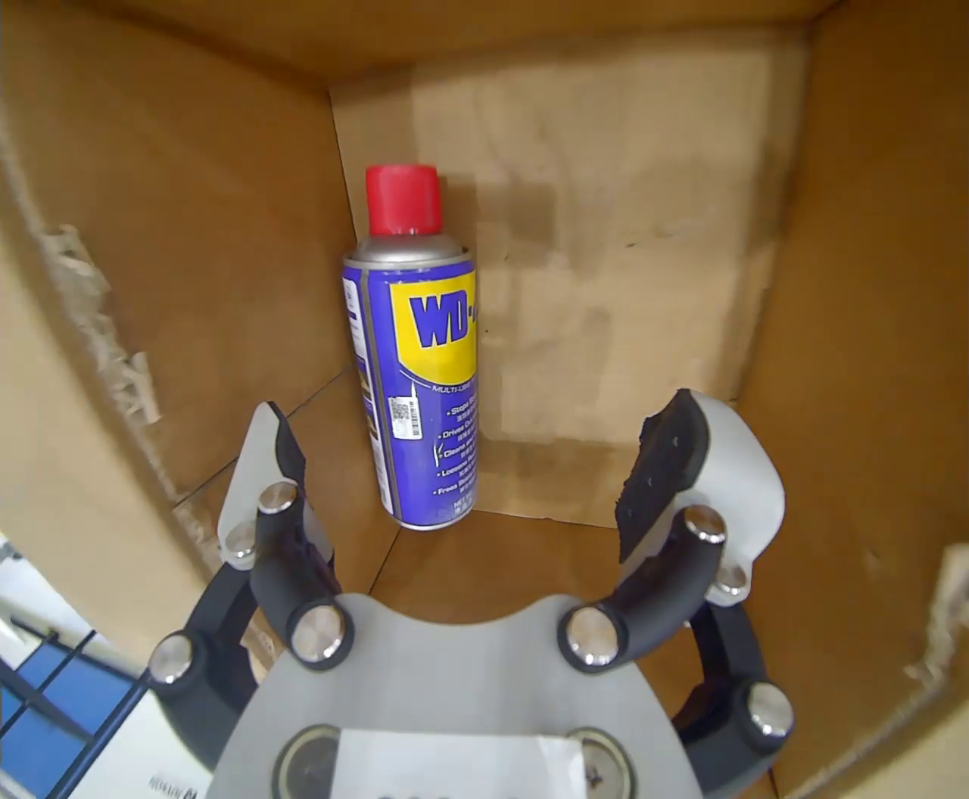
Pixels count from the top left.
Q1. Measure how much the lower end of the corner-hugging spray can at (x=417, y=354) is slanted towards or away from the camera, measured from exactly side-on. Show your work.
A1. Ends: lower (x=430, y=530); upper (x=405, y=165)
Axis, upper to lower (right, down, forward): x=-0.01, y=0.90, z=0.44
Result: 24° away from the camera

